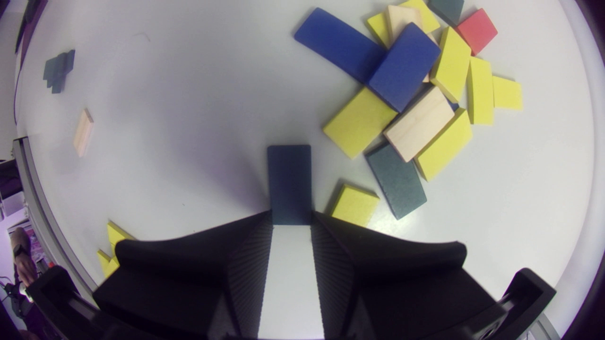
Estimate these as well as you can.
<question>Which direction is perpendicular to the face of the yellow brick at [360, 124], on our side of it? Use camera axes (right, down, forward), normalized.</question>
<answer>x=-0.05, y=0.27, z=-0.96</answer>
